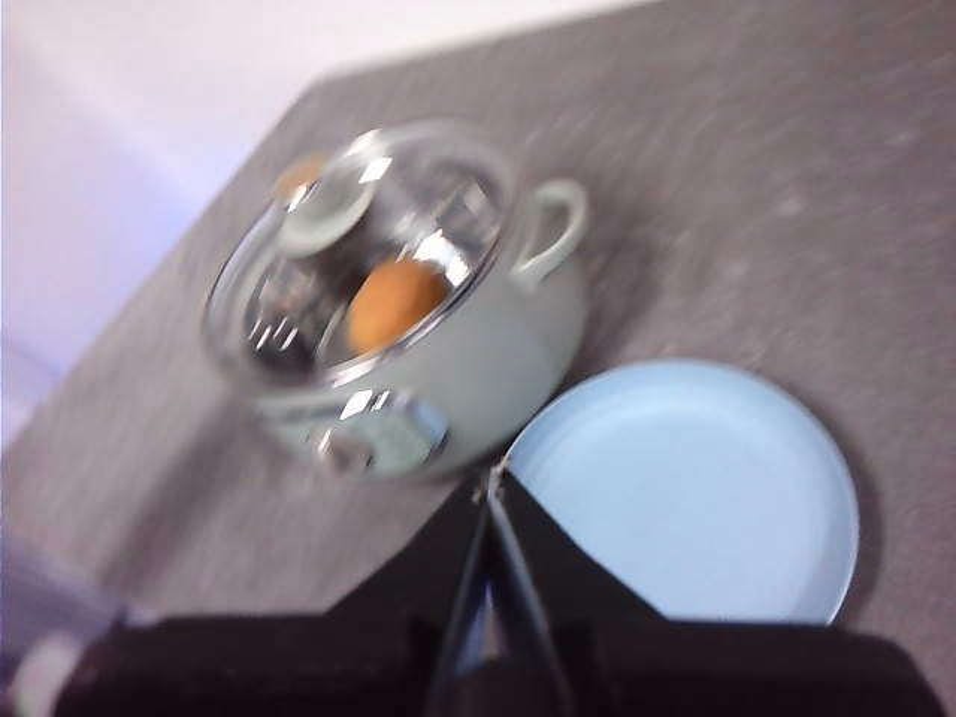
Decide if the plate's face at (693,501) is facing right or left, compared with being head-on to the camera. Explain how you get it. Normal (right, down, forward): (-0.45, -0.56, -0.69)
Result: Left
